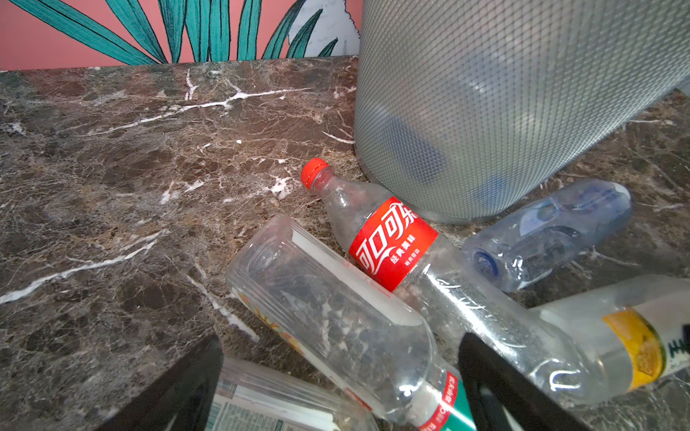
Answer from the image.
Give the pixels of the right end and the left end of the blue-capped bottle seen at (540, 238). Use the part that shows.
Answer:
(626, 189) and (474, 275)
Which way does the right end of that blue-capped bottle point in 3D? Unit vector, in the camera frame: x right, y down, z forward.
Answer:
[0.90, -0.35, 0.25]
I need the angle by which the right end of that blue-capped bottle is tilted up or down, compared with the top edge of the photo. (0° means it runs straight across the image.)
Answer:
Up by 29 degrees.
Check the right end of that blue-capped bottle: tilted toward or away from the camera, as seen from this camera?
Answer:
Away.
